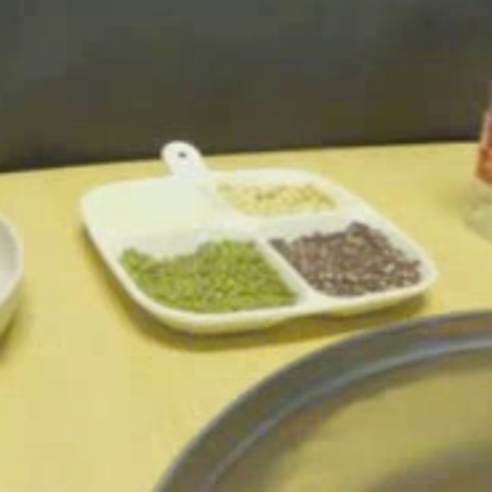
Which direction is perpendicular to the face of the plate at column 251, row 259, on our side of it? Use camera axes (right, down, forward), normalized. x=0.04, y=-0.88, z=-0.47
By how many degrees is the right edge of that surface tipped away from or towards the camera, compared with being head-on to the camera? 5 deg away
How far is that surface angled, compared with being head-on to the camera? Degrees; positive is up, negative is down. 61
